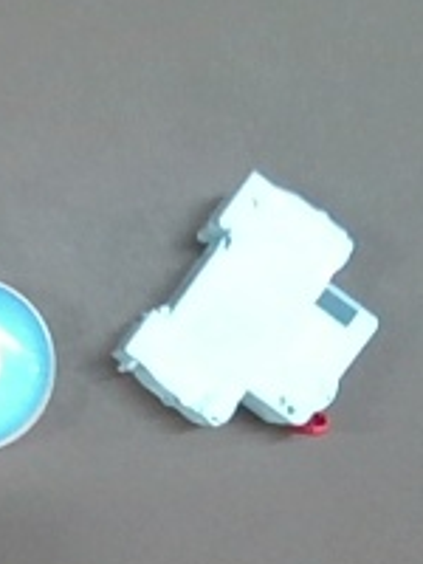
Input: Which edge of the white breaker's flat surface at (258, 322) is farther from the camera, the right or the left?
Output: right
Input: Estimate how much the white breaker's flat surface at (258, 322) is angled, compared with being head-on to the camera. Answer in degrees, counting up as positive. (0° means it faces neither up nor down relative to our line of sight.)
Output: 4
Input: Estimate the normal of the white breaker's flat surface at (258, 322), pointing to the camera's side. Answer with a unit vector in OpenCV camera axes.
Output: [0.22, -0.10, -0.97]
